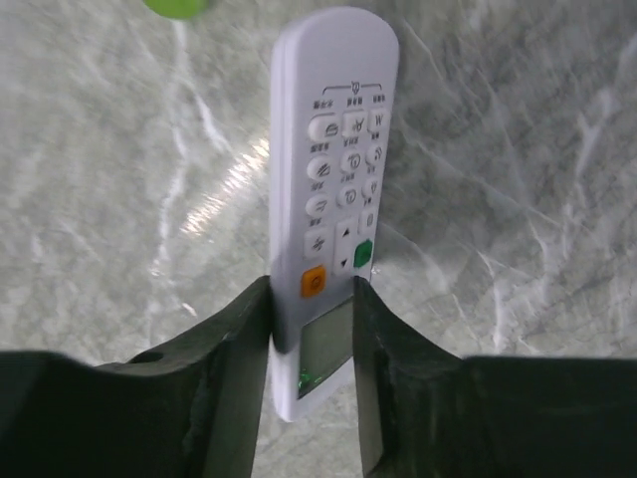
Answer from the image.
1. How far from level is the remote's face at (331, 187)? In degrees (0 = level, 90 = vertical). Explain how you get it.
Normal (right, down, forward): x=0.67, y=0.35, z=-0.66
Up: x=-0.22, y=0.44, z=-0.87
Result: 55 deg
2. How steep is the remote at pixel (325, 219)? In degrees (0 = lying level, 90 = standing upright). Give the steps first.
Ends: lower (306, 423); upper (345, 6)
Axis, upper to lower (right, down, forward): x=-0.08, y=0.91, z=0.41
Up: x=-0.22, y=0.44, z=-0.87
Result: 3 deg
